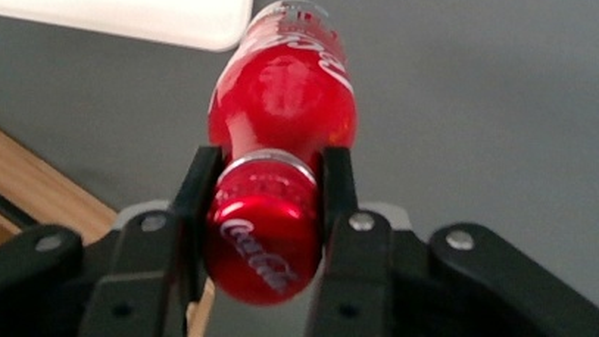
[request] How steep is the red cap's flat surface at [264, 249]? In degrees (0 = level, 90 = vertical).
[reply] 3 degrees
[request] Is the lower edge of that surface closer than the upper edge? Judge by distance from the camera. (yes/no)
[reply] no
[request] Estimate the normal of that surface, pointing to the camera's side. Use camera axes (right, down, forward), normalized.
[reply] x=0.02, y=0.41, z=-0.91
